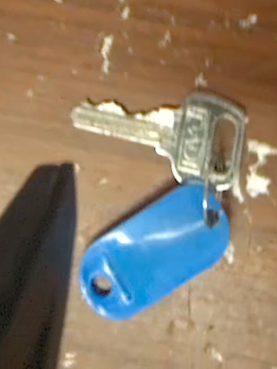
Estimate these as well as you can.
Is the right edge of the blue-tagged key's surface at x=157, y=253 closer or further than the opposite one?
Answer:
Closer.
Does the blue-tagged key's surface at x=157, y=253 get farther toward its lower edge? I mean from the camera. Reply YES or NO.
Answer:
YES
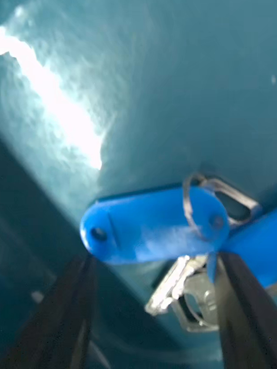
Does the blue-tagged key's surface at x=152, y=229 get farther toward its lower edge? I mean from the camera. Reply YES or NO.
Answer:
YES
